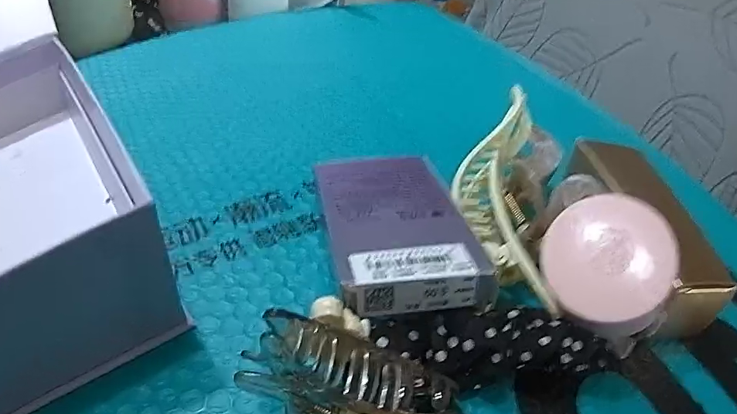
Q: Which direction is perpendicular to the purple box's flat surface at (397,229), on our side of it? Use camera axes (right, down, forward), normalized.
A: x=0.02, y=-0.87, z=-0.49
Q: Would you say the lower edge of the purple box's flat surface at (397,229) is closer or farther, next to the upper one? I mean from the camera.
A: Closer.
